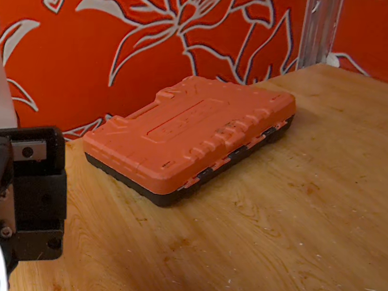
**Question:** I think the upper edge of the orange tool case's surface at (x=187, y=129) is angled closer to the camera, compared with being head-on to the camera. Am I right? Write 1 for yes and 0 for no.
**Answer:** 0

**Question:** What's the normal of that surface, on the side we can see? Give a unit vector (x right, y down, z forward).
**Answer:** (-0.01, -0.84, -0.54)

